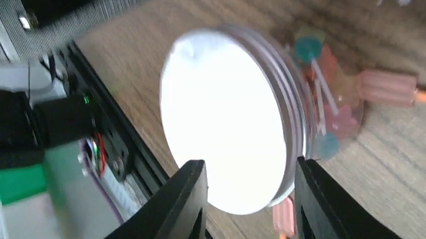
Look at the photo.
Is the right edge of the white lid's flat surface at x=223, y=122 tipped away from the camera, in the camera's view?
no
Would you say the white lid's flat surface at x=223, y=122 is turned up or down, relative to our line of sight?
down
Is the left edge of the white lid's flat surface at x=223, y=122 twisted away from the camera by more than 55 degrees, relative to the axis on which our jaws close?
no
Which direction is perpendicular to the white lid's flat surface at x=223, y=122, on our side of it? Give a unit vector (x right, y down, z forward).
x=-0.73, y=0.28, z=-0.62
